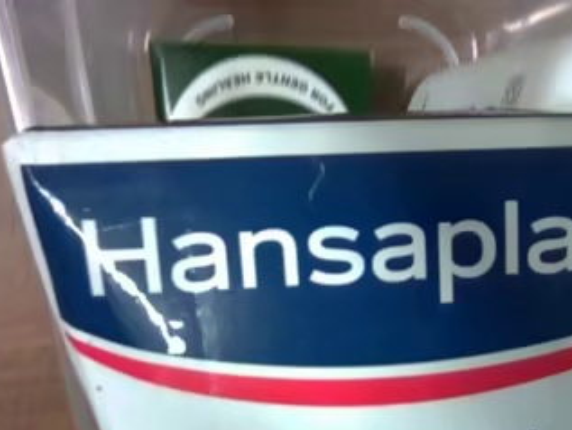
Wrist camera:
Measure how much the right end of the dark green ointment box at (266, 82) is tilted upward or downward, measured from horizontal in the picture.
down by 1°

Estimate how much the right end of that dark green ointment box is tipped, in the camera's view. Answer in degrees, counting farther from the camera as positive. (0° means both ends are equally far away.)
-1

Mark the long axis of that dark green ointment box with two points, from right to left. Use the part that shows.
(371, 84) and (154, 79)

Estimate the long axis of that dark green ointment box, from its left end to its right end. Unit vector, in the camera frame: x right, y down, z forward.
(1.00, -0.04, 0.00)

